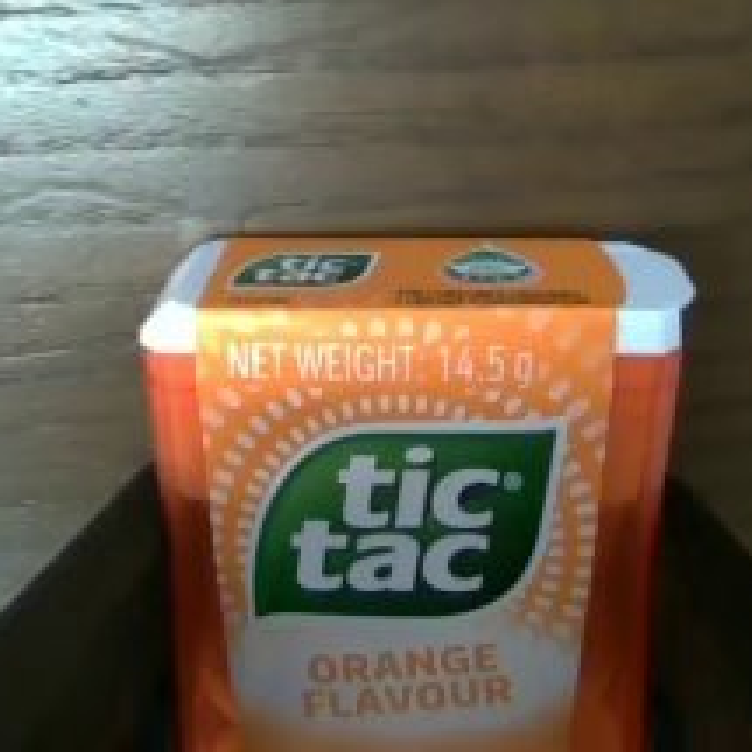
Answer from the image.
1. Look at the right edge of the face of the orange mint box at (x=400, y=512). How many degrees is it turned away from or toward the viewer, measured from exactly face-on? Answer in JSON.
{"direction": "away", "degrees": 1}
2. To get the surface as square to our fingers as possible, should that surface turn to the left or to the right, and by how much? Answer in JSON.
{"turn": "left", "degrees": 5}
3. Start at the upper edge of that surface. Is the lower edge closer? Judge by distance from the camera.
No
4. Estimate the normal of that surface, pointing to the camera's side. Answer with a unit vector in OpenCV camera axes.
x=0.00, y=0.36, z=-0.93
